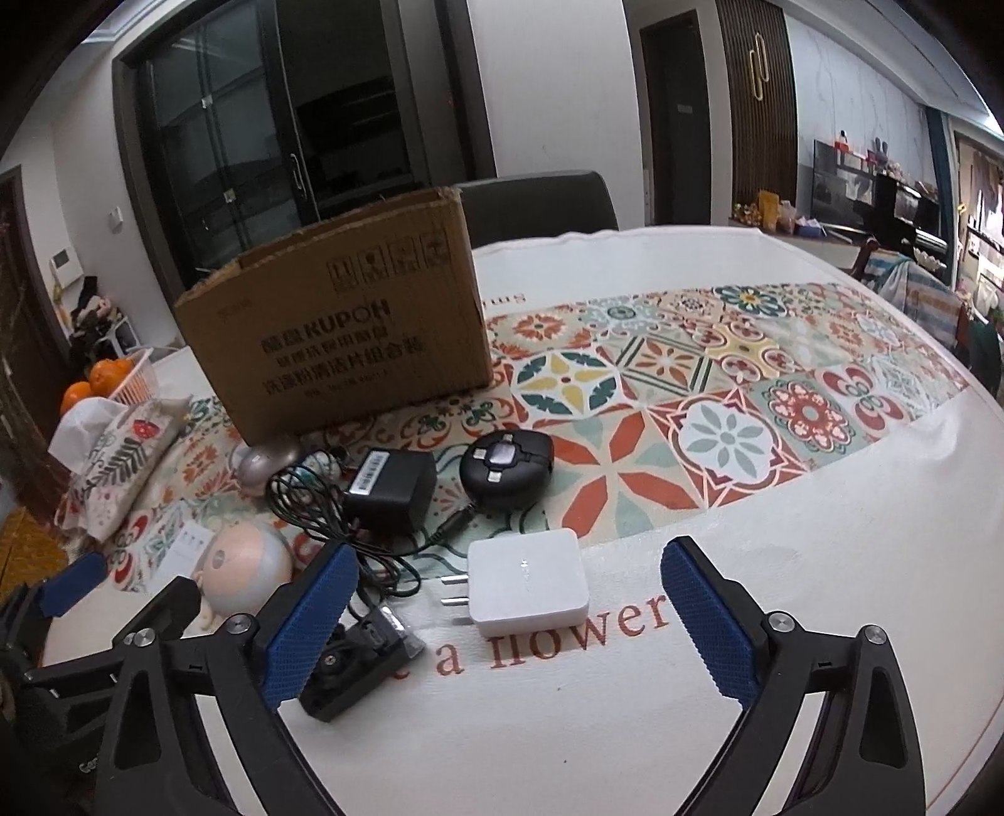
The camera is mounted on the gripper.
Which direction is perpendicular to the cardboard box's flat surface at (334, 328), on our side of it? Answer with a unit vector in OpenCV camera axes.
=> [0.22, 0.60, -0.77]
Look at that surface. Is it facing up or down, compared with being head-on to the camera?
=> down
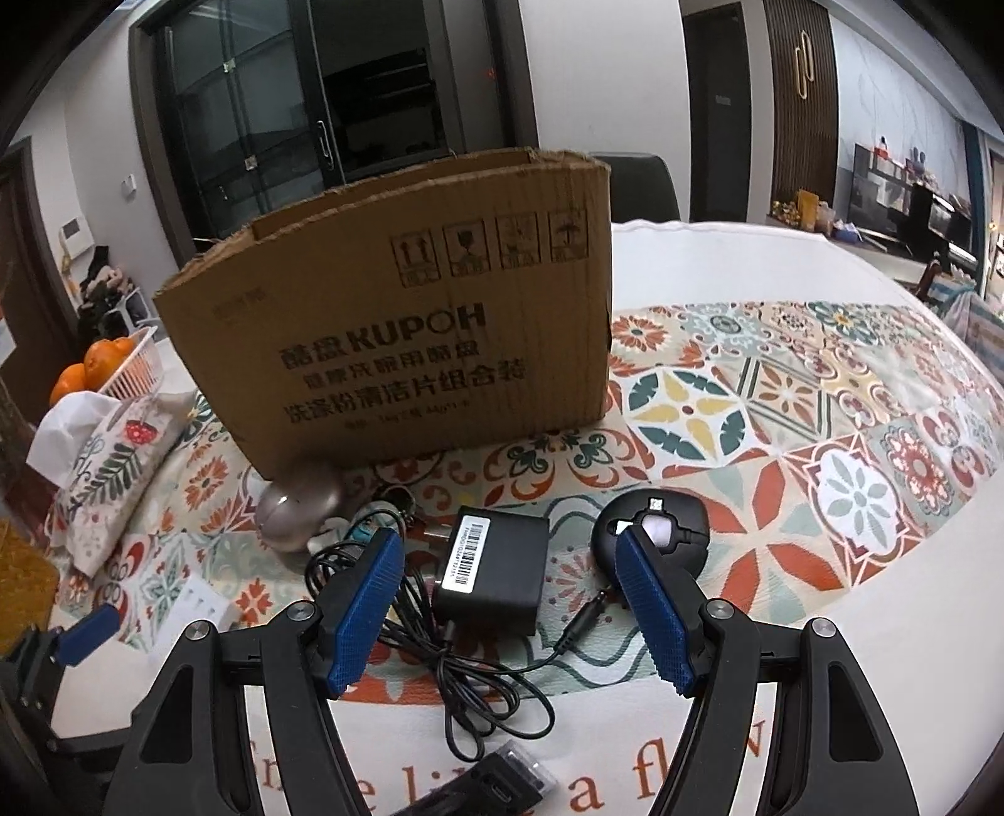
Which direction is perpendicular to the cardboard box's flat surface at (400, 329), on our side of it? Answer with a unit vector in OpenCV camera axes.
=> [0.12, 0.67, -0.74]
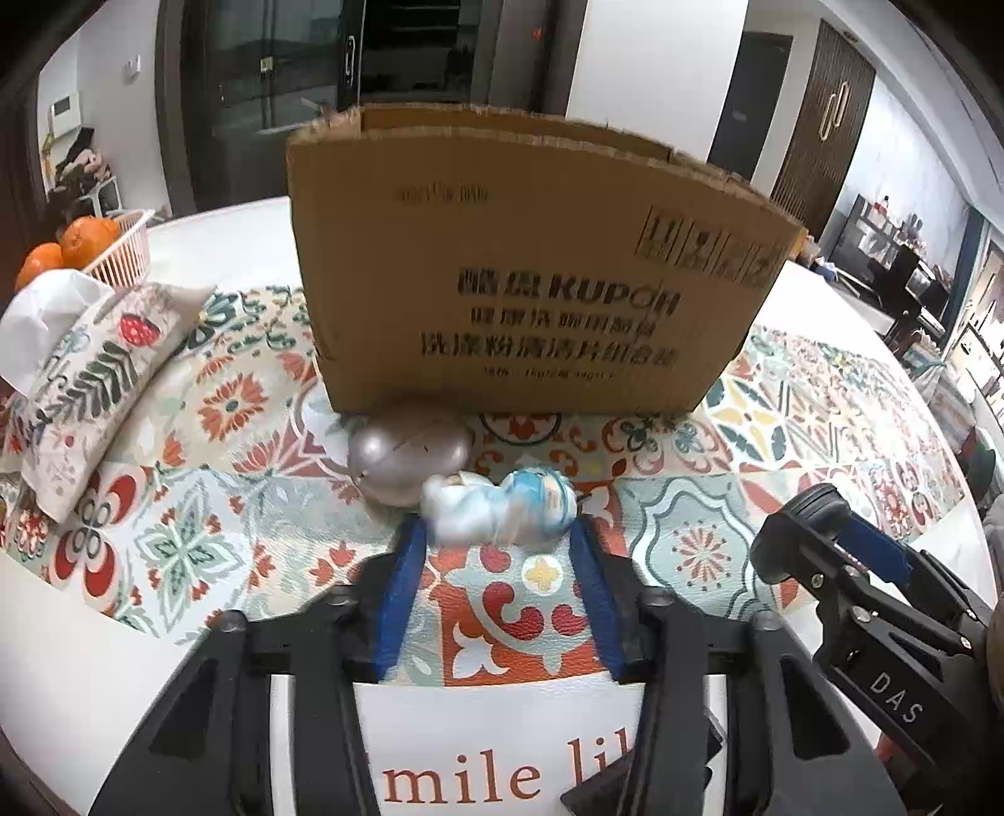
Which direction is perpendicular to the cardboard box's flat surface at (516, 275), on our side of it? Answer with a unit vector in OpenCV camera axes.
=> [0.11, 0.77, -0.63]
